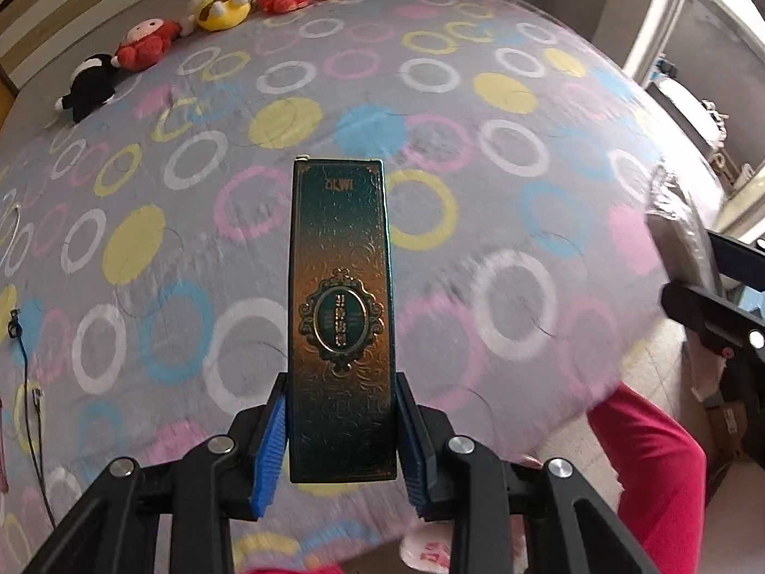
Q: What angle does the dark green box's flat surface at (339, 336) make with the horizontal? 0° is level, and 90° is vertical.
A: 10°
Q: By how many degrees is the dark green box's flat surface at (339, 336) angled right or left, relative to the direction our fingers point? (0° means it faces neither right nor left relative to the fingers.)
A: 0°
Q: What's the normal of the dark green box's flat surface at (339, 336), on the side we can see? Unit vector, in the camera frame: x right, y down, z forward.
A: x=0.14, y=-0.26, z=-0.96
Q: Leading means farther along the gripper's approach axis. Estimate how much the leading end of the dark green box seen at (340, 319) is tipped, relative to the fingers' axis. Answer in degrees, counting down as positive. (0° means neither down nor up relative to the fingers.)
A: -62
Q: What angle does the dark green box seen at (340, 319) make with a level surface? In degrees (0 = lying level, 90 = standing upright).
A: 7°
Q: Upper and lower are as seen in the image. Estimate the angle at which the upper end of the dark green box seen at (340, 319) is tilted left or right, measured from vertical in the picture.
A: 2° left
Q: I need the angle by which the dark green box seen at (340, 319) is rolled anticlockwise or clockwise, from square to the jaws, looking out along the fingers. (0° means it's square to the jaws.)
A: 2° anticlockwise
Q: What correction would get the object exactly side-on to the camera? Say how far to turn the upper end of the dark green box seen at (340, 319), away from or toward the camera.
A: turn it 12° toward the camera
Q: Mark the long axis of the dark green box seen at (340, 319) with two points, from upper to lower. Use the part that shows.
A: (335, 156) and (345, 482)
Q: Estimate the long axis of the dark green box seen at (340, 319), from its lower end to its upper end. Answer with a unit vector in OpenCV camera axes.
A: x=-0.06, y=-0.97, z=0.25
